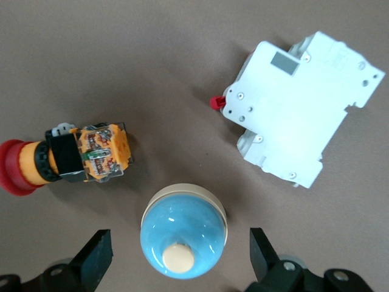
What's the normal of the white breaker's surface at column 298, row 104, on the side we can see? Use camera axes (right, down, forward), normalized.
x=-0.06, y=0.19, z=-0.98
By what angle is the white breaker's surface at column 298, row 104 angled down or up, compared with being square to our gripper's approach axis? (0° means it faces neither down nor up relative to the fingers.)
5° down
